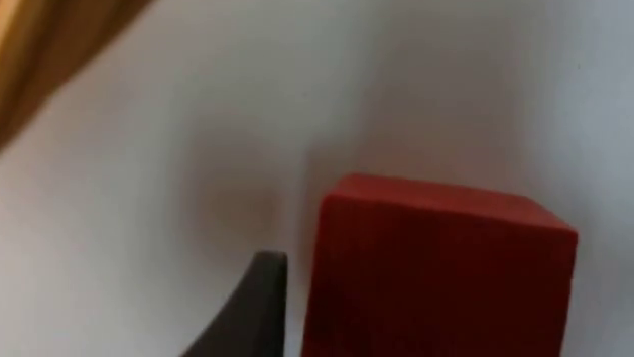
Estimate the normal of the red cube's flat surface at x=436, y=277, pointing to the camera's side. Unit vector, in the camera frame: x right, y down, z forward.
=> [-0.16, 0.05, -0.99]
